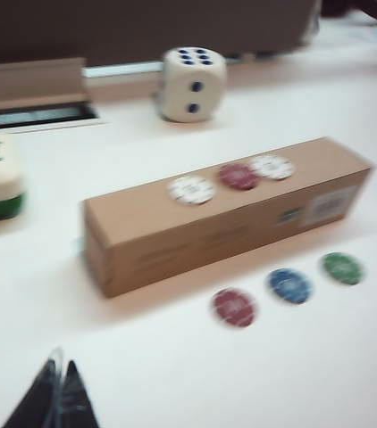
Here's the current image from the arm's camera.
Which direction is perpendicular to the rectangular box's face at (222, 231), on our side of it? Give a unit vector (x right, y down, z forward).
x=0.53, y=0.59, z=-0.61
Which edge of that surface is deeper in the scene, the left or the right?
right
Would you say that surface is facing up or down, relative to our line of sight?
down
